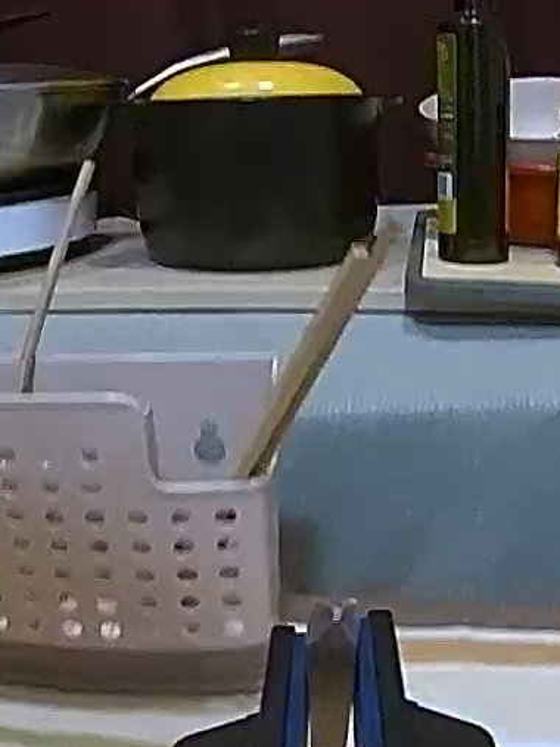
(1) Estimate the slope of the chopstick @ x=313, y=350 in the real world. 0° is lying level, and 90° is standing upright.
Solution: 56°.
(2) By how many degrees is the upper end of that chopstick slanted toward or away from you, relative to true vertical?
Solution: 25° toward me.
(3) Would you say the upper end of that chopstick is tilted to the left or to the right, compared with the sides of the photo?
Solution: To the right.
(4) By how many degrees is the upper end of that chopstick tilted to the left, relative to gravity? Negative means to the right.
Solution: -26
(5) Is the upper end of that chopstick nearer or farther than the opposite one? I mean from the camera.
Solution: Nearer.
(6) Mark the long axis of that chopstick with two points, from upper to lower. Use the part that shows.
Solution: x=386, y=218 and x=242, y=481
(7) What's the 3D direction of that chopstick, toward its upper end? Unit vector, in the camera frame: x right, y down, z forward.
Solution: x=0.37, y=-0.70, z=-0.61
